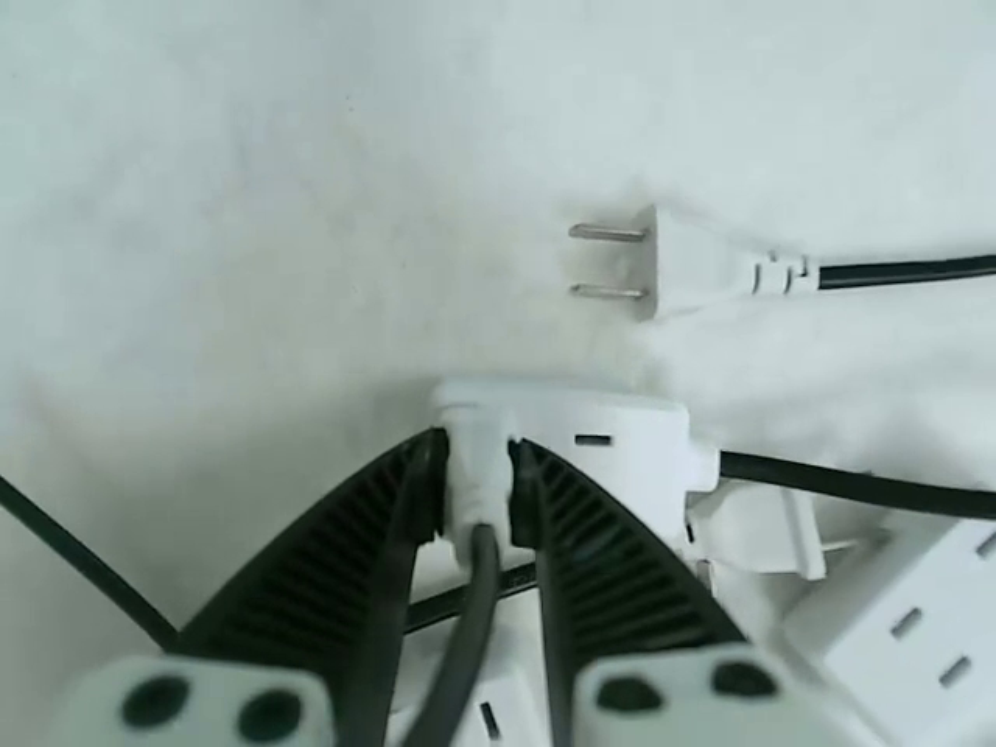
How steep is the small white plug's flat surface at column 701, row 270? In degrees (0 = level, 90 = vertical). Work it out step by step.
Normal (right, down, forward): [0.01, -0.05, -1.00]
Up: [0.02, -0.04, -1.00]
Result: 0°

